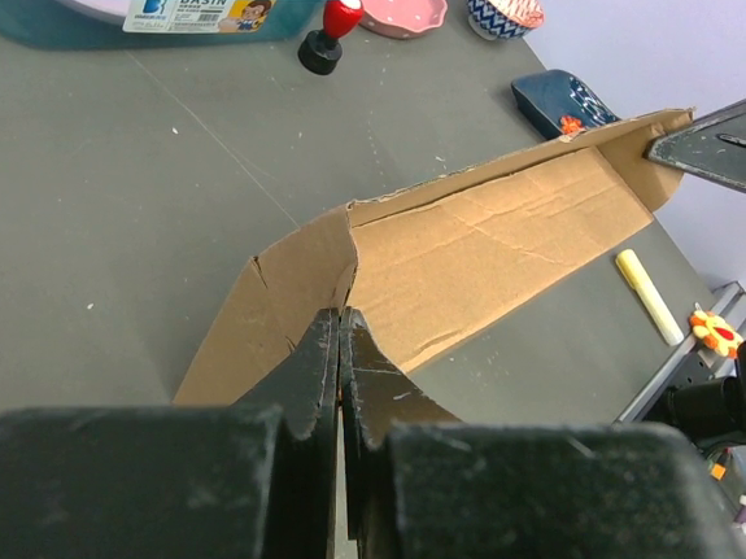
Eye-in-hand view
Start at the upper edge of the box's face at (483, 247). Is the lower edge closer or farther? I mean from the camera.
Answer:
closer
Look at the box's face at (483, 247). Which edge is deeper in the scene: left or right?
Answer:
right
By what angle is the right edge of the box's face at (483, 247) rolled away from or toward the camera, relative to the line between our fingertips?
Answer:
away by 24 degrees
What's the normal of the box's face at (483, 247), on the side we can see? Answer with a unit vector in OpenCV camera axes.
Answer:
(0.44, -0.43, -0.79)
